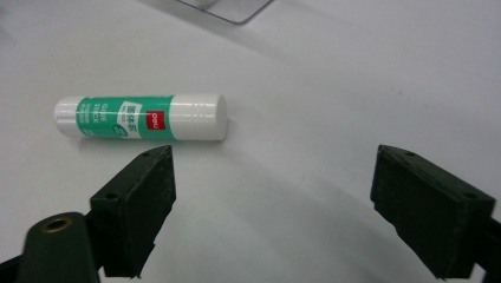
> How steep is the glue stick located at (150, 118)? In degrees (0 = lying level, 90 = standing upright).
1°.
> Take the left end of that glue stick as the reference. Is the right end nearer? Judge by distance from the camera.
Yes.
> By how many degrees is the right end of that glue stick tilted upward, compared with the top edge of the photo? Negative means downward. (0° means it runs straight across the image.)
0
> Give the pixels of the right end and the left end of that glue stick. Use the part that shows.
(227, 118) and (55, 117)
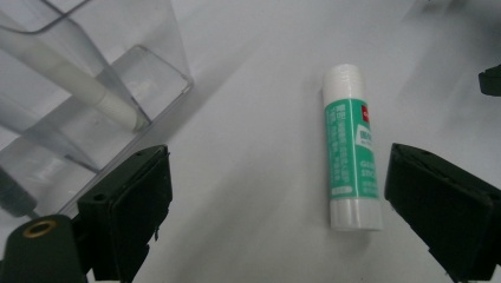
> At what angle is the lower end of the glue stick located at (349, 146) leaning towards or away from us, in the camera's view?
Towards by 21°.
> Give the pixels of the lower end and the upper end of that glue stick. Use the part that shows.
(358, 230) and (339, 64)
